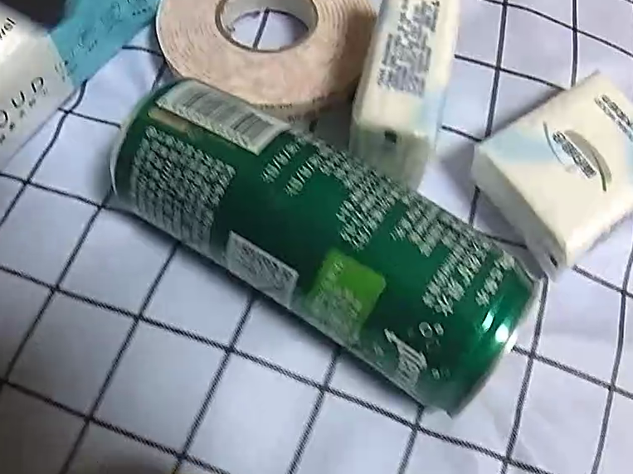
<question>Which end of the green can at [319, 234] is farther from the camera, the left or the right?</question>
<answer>left</answer>
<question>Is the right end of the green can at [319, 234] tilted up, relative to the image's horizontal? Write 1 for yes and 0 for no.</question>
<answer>0</answer>
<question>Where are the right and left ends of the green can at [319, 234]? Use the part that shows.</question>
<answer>[499, 365] and [126, 122]</answer>
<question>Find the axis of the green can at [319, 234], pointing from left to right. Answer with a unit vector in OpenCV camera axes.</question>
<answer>[0.82, 0.52, -0.24]</answer>
